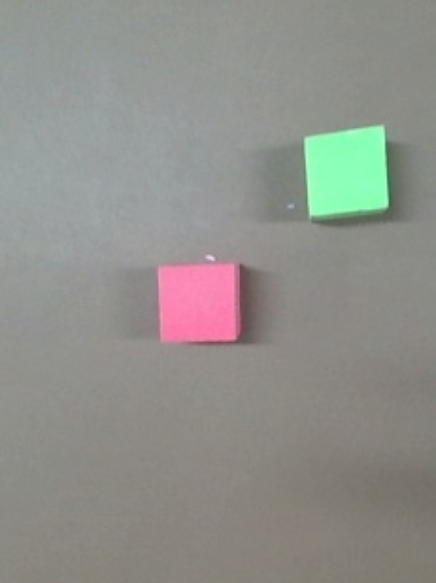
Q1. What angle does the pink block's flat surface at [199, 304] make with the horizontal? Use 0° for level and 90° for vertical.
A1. 3°

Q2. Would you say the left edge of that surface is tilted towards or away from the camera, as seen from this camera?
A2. away from the camera

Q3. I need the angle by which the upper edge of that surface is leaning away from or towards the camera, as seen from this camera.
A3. 2° towards the camera

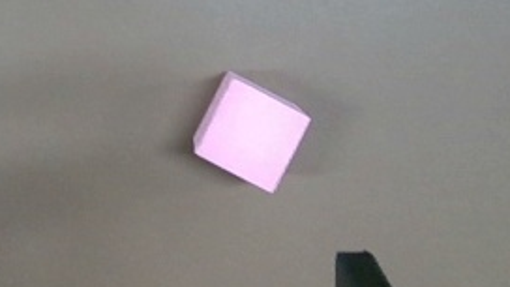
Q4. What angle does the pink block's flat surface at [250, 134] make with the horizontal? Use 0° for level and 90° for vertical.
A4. 1°

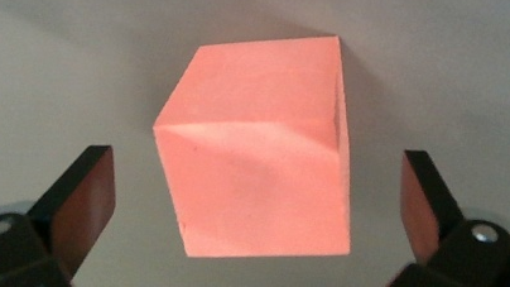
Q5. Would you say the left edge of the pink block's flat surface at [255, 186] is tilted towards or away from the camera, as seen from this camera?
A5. away from the camera

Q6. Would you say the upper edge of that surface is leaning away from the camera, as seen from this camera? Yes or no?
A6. no

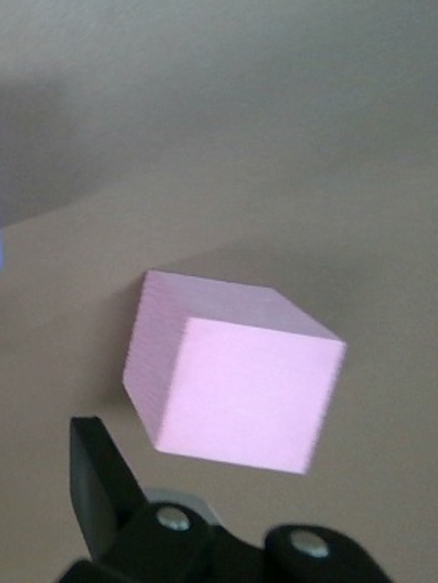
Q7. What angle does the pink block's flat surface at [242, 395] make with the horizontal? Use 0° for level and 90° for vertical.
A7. 1°

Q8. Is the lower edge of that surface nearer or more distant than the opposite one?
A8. more distant

